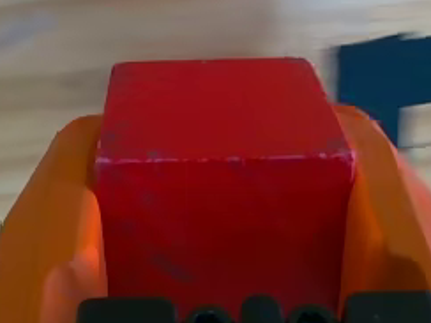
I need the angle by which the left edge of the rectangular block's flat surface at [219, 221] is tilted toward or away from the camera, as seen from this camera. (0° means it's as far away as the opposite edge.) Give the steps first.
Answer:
Normal (right, down, forward): [0.08, 0.53, -0.85]
Result: Toward the camera by 6°.
